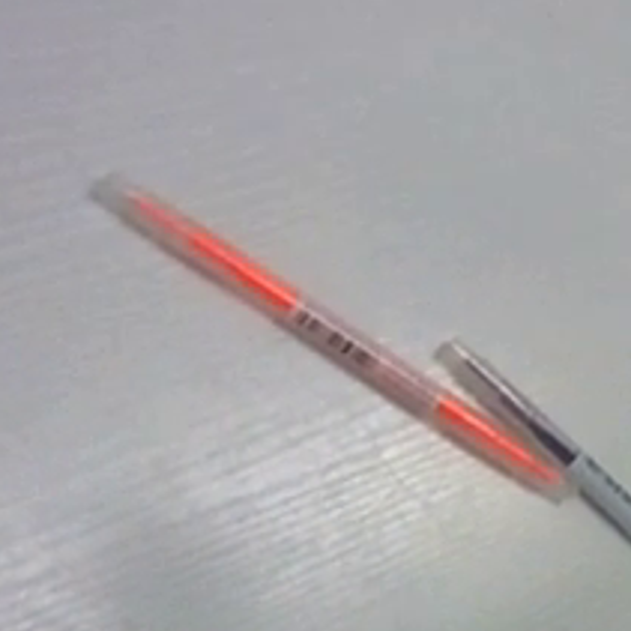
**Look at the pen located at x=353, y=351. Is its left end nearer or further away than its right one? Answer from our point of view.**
Nearer.

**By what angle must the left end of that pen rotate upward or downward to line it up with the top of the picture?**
Turn it down by 34 degrees.

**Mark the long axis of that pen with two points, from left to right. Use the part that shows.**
x=98, y=181 and x=565, y=493

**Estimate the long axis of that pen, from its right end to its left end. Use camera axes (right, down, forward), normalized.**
x=-0.82, y=-0.56, z=-0.10

